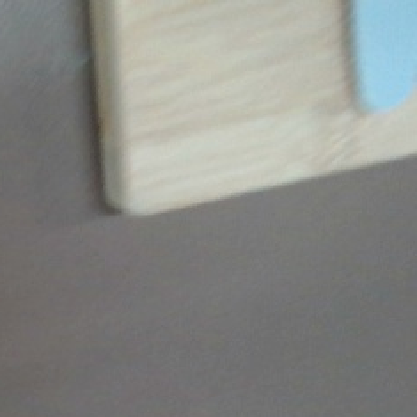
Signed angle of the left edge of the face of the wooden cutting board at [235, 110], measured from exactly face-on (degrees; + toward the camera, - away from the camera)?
25

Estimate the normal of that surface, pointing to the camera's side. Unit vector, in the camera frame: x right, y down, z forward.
[0.40, 0.19, -0.90]

